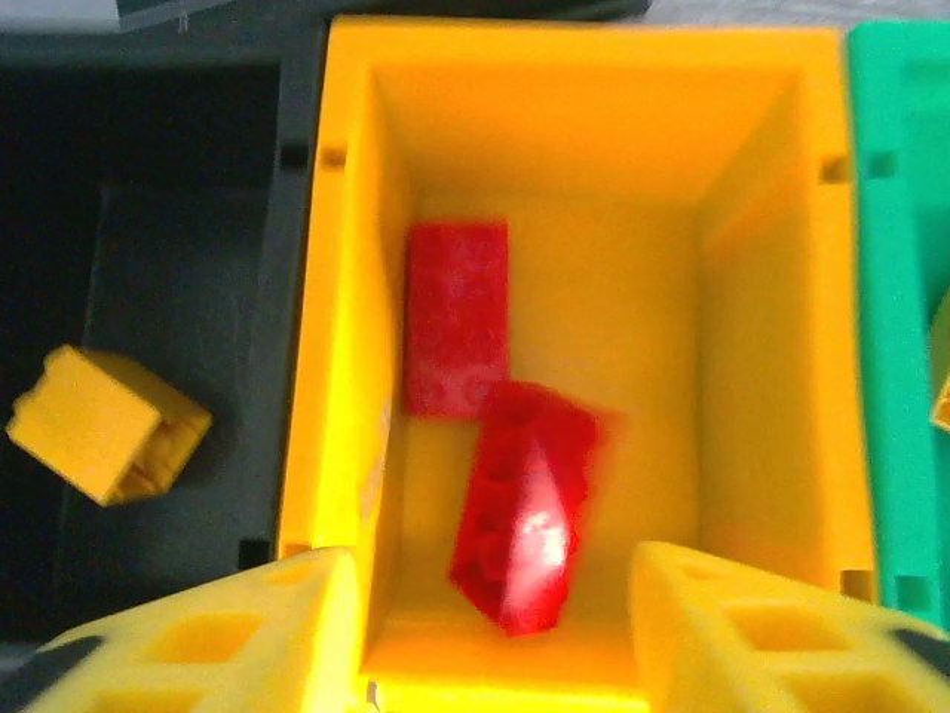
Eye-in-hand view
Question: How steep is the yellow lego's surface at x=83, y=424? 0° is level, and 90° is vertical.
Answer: 2°

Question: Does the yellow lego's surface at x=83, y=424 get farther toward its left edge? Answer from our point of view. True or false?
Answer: true

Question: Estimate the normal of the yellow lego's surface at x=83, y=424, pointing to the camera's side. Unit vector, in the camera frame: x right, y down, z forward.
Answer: x=-0.08, y=-0.12, z=-0.99

